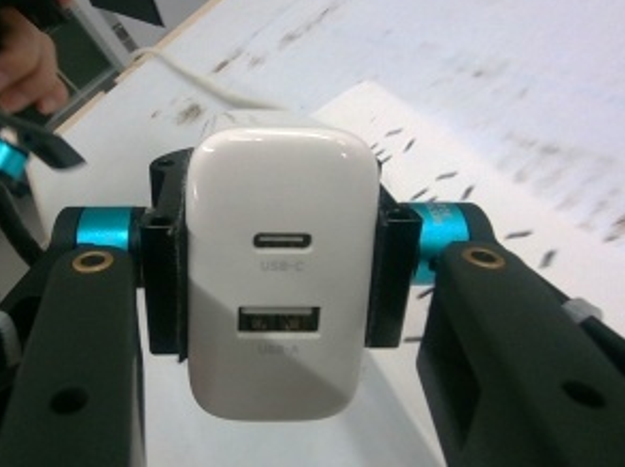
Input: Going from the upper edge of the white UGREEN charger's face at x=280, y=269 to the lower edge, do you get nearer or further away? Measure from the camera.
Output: Further away
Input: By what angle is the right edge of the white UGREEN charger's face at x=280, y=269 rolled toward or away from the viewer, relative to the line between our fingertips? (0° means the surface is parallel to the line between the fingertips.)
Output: 0°
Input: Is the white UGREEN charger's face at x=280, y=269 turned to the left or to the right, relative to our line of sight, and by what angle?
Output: 8° to the right
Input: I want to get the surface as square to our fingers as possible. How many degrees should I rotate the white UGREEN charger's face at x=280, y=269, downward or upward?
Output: Turn it 5° downward
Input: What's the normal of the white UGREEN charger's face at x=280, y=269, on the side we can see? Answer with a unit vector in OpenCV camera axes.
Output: [0.20, 0.27, -0.94]
